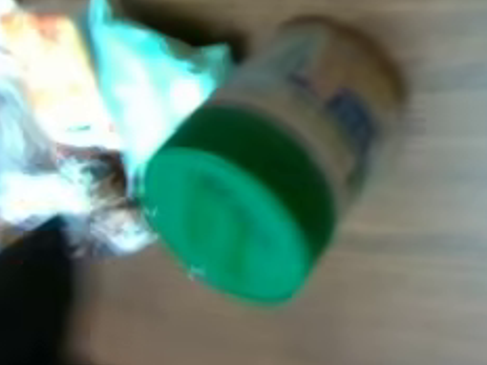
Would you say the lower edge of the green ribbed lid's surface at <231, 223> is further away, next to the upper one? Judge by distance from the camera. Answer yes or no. Yes.
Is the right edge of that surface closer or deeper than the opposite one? Closer.
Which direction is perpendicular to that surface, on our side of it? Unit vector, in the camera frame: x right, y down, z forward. x=-0.53, y=0.61, z=-0.59
